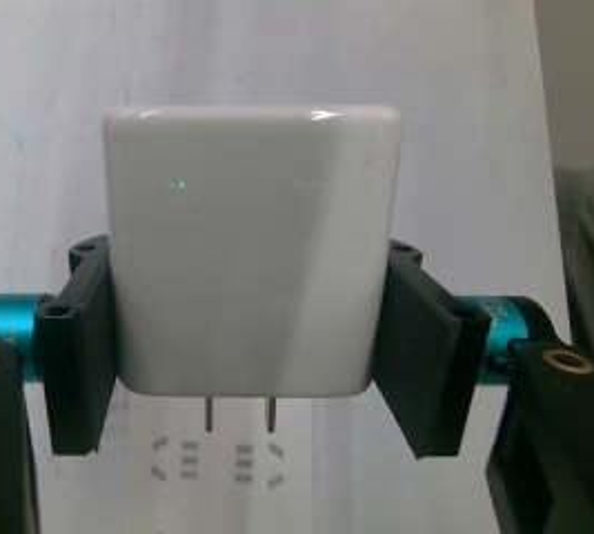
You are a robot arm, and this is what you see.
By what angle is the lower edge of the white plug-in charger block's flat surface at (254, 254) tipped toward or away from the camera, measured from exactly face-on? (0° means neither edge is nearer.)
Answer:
Away from the camera by 17 degrees.
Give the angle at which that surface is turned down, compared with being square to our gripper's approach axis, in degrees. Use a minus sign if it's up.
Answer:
1
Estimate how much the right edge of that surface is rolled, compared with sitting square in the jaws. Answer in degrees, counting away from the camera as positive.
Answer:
-3
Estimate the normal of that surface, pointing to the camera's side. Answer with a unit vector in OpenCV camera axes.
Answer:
[0.15, 0.31, -0.94]
